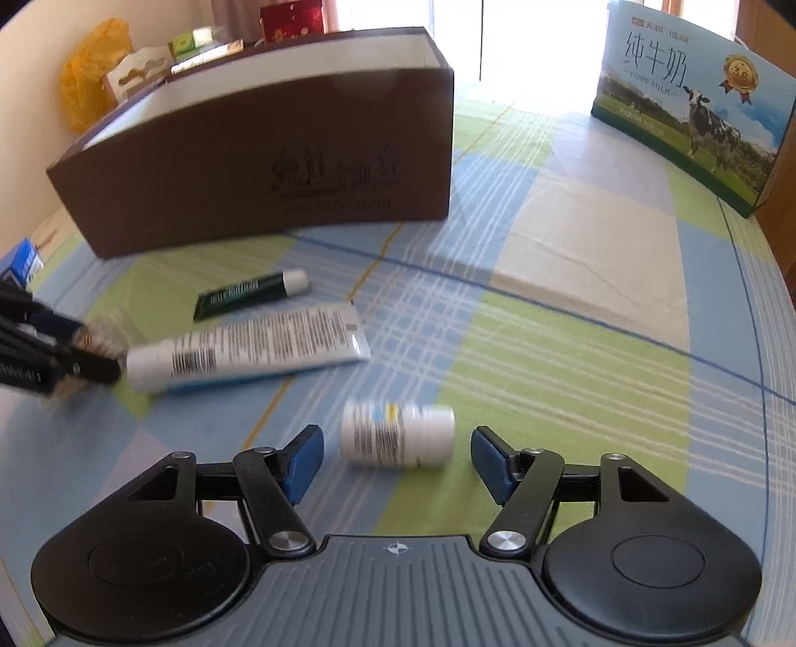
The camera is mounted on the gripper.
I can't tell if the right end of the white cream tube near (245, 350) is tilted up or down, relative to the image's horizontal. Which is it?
Up
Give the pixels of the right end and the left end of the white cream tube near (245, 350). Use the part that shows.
(366, 328) and (126, 372)
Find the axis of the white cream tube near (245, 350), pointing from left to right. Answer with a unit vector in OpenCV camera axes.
(0.93, -0.15, 0.35)
